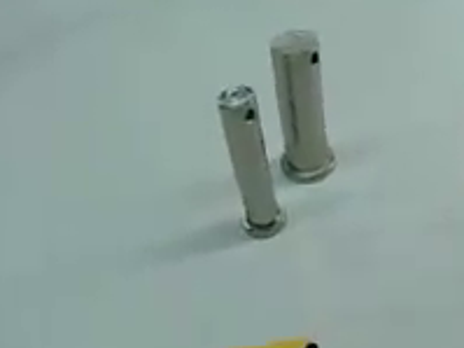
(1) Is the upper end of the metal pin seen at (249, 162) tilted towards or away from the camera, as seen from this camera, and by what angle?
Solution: towards by 42 degrees
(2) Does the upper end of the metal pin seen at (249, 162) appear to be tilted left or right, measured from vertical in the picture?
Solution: left
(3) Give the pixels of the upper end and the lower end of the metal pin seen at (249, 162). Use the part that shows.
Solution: (233, 87) and (269, 236)
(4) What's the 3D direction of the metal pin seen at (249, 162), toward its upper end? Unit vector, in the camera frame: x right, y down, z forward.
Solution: [-0.21, -0.72, -0.66]
